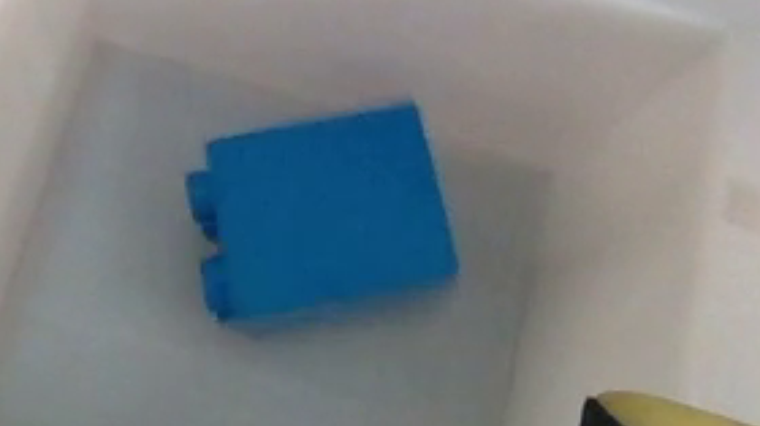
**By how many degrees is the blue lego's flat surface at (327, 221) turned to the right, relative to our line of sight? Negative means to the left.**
6

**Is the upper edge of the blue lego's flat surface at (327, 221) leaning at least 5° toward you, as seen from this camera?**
No

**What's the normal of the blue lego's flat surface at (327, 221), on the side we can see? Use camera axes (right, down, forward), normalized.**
(0.15, -0.23, -0.96)

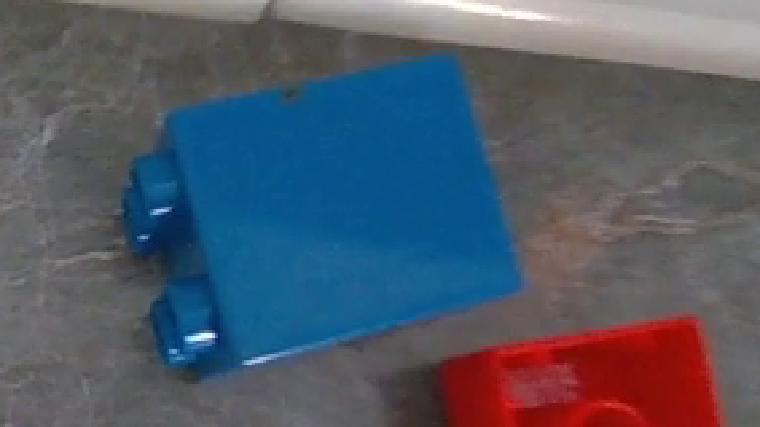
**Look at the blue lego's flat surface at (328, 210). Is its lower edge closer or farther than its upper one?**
Closer

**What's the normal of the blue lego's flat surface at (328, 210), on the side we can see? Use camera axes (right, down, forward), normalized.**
(0.30, -0.21, -0.93)

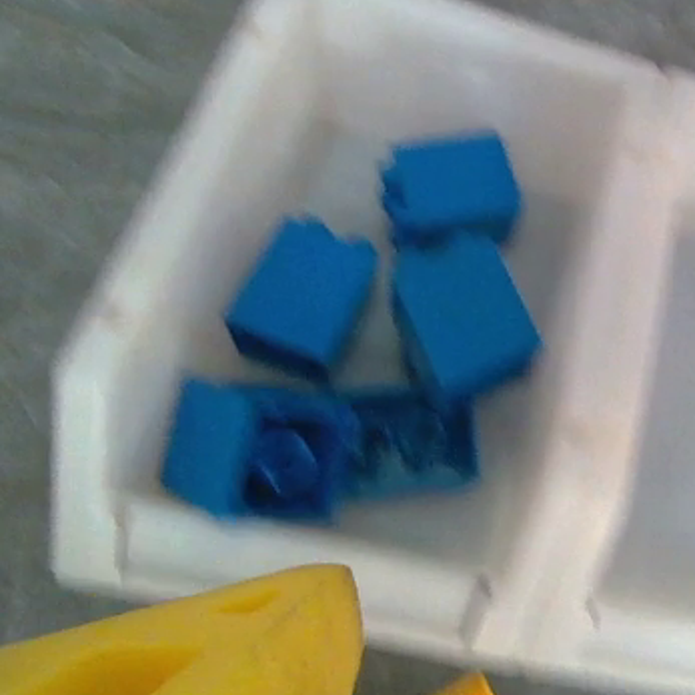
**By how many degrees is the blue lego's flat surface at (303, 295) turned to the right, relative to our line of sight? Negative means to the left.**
-3

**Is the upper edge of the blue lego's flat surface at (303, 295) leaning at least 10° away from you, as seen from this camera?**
Yes

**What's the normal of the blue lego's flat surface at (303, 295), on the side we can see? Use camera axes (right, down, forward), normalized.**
(-0.01, -0.38, -0.93)

